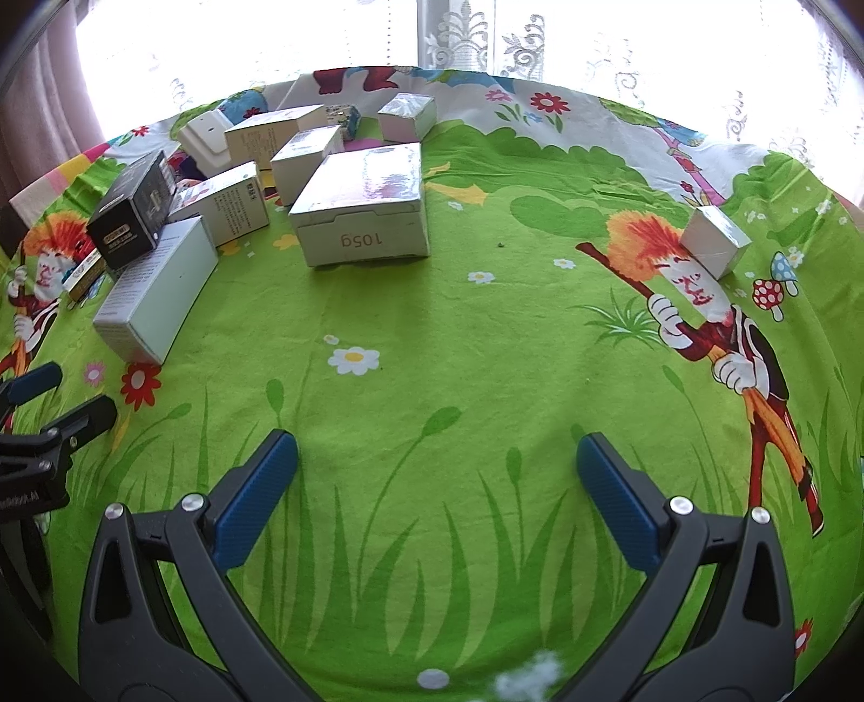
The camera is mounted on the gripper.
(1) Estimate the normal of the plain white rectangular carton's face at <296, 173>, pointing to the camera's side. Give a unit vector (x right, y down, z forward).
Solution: (-0.01, 0.77, -0.64)
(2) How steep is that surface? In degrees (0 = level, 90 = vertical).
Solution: 85°
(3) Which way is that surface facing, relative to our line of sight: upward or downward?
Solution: down
